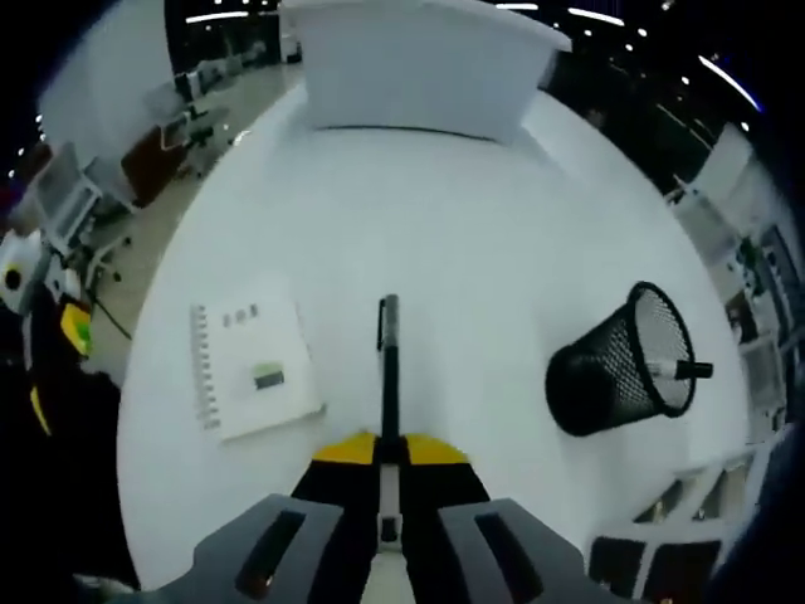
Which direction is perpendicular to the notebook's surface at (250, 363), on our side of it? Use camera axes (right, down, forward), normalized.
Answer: (0.14, -0.51, -0.85)
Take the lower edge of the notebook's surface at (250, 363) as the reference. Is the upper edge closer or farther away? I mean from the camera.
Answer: farther away
